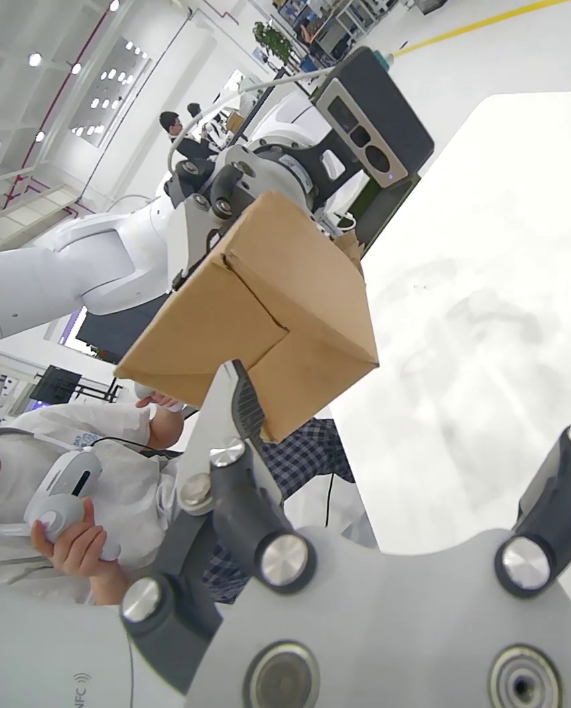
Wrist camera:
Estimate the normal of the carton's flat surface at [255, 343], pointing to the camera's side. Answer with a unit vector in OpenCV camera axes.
[-0.12, 0.65, -0.75]
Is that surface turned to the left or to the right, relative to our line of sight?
Left.
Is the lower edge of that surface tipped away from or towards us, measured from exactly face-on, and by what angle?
Away by 39°.
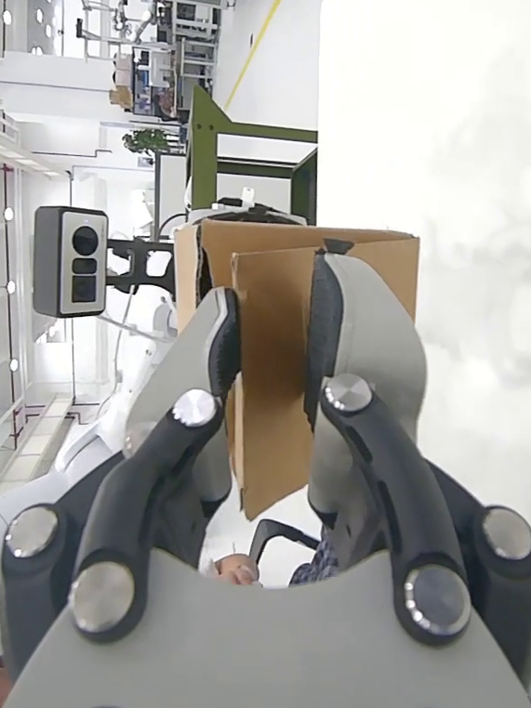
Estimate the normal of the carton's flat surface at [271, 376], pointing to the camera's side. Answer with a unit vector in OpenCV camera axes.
[0.46, 0.27, -0.84]
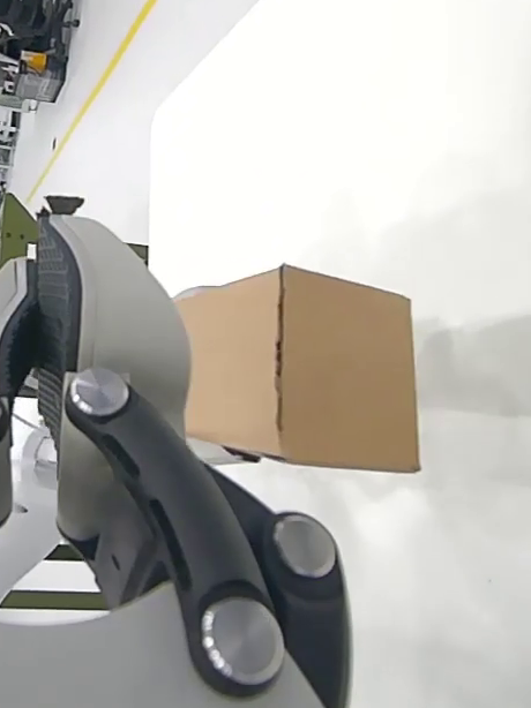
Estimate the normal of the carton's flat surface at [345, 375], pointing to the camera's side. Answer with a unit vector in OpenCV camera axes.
[0.61, -0.07, -0.79]
